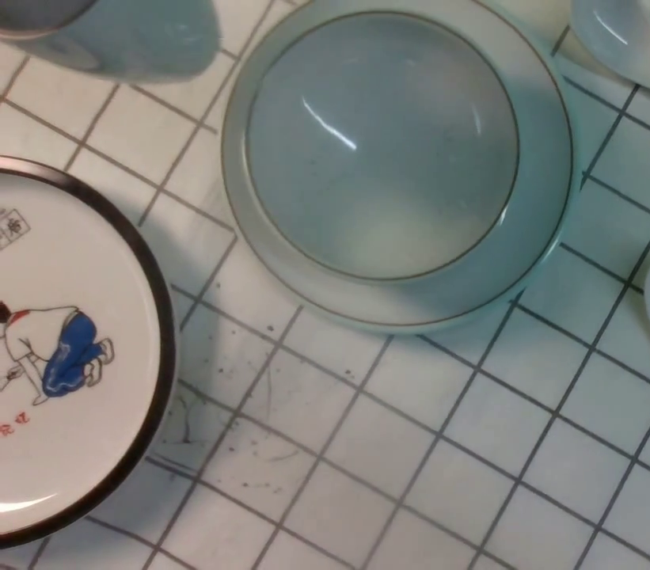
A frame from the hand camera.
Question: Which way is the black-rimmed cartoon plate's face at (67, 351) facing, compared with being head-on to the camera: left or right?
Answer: left

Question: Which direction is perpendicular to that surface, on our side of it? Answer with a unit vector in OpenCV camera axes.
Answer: x=-0.22, y=-0.08, z=-0.97

